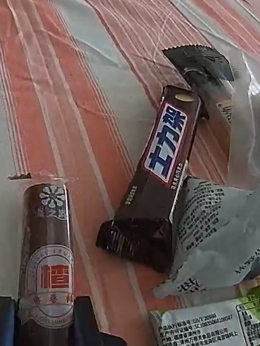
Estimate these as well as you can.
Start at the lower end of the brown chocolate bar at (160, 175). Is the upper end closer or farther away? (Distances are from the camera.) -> farther away
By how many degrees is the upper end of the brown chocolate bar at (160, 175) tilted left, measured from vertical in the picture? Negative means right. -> -17
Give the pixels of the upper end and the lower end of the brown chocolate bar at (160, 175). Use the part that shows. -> (184, 88) and (131, 261)
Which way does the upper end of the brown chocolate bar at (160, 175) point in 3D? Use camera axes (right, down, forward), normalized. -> x=0.29, y=-0.78, z=0.56
